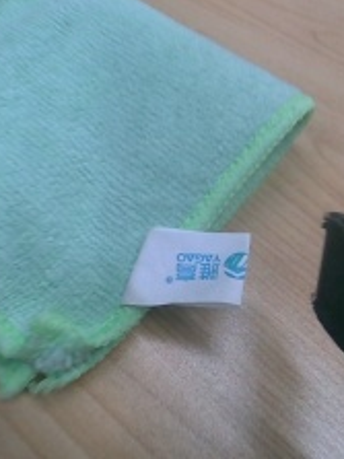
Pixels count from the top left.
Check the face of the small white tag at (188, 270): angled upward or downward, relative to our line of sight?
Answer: upward
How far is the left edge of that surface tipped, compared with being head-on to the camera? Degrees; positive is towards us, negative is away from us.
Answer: -9
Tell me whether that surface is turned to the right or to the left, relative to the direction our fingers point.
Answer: to the left
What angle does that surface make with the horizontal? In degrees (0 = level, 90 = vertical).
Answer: 20 degrees
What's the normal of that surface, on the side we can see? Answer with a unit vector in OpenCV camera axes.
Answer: [-0.19, -0.24, -0.95]
